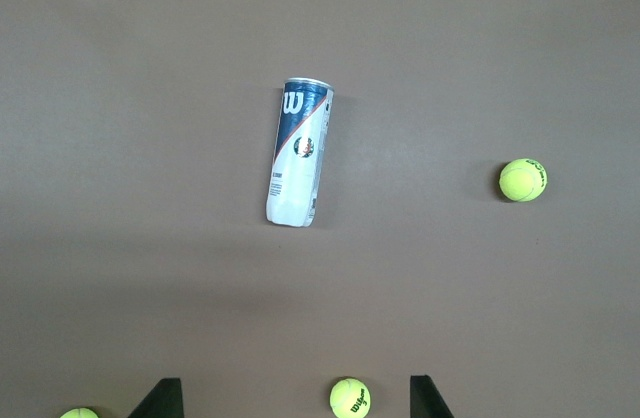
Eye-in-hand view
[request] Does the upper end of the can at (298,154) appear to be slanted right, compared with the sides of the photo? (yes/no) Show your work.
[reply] Ends: upper (311,79); lower (287,225)
Result: Yes.
